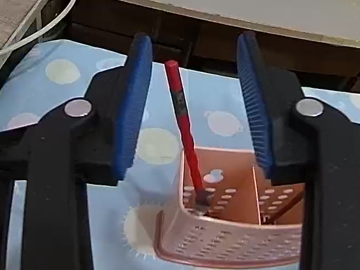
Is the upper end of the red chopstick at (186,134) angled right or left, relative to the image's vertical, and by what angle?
13 degrees left
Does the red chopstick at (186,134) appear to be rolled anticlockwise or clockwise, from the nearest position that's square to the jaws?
anticlockwise
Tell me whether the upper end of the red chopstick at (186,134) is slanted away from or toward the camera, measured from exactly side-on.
toward the camera
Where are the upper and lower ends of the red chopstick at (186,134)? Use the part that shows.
(170,60) and (203,206)
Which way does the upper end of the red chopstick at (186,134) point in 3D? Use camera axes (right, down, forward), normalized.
[-0.17, -0.78, -0.60]
